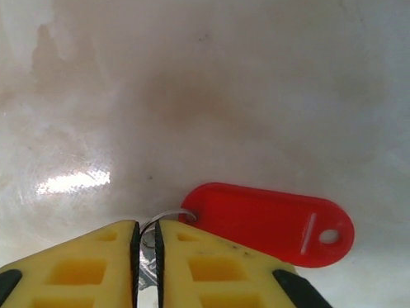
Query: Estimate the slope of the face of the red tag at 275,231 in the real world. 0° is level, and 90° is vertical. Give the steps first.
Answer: Normal (right, down, forward): [0.02, 0.35, -0.93]
Up: [-0.01, 0.40, -0.92]
Result: 3 degrees
